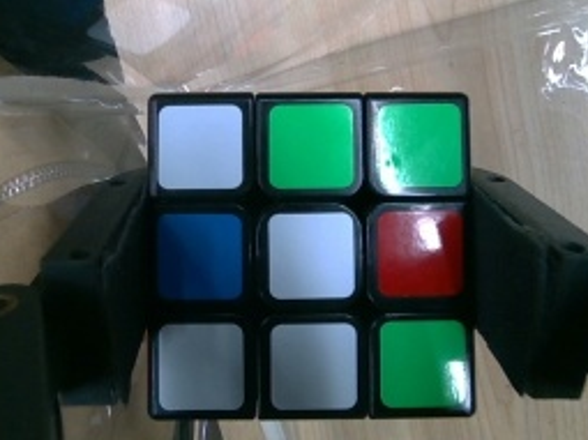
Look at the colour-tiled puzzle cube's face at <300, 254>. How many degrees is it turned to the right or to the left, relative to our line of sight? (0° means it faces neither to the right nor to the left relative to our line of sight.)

right by 4 degrees

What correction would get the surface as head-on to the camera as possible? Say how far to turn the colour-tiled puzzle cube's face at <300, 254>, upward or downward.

turn it up by 5 degrees

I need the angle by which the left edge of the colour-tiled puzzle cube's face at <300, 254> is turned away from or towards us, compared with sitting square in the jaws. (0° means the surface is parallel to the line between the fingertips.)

away by 1 degree

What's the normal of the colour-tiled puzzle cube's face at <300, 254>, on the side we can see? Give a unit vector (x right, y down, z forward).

[0.06, 0.02, -1.00]

